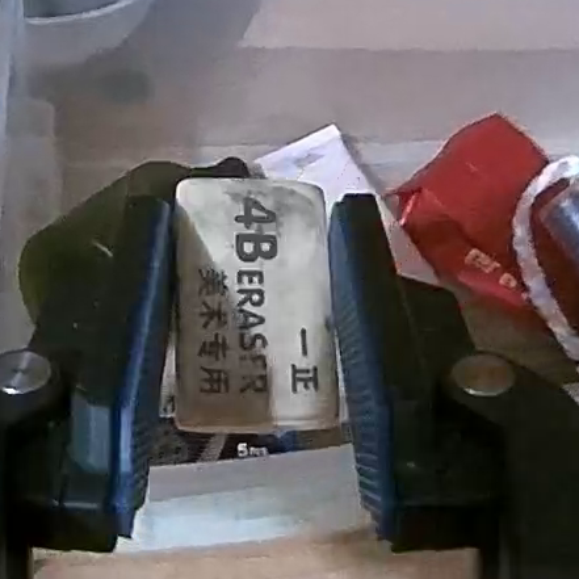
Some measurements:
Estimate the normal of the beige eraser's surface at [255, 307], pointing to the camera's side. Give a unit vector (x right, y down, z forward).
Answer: x=0.11, y=-0.23, z=-0.97
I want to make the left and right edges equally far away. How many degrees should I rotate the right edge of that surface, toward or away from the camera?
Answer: Turn it 4 degrees toward the camera.
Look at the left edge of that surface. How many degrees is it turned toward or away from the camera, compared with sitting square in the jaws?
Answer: 3 degrees toward the camera.
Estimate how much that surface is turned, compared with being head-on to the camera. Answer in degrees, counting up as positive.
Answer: 12
